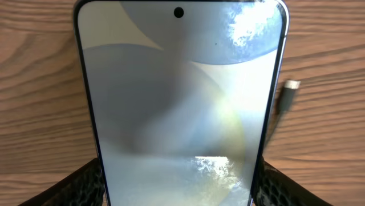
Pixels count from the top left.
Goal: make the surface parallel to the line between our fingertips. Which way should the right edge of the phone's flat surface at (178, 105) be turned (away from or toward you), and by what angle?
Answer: turn it away from me by 1 degree
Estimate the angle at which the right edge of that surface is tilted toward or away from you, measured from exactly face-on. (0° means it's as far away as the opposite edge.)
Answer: toward by 3 degrees
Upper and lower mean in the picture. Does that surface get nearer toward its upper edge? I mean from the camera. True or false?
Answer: true
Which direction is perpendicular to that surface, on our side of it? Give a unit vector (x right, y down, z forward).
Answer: [-0.03, 0.32, -0.95]
